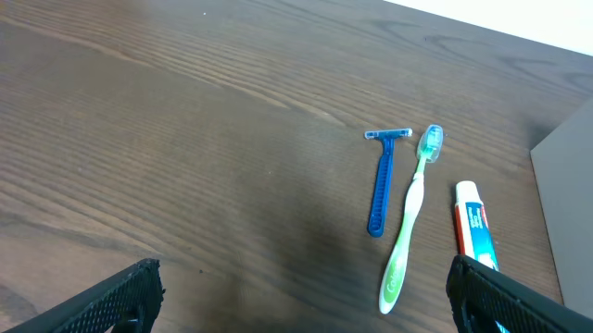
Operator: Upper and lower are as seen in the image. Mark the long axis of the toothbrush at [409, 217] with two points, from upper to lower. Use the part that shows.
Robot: [433, 124] and [384, 313]
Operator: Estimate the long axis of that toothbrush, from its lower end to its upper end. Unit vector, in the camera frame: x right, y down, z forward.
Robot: [0.42, -0.68, 0.59]
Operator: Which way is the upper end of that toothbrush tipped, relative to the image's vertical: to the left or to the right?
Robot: Right.
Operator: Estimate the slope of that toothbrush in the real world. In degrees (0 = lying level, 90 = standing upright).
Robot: 0 deg.
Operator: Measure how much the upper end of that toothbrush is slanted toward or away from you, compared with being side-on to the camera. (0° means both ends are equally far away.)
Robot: 40 deg away.
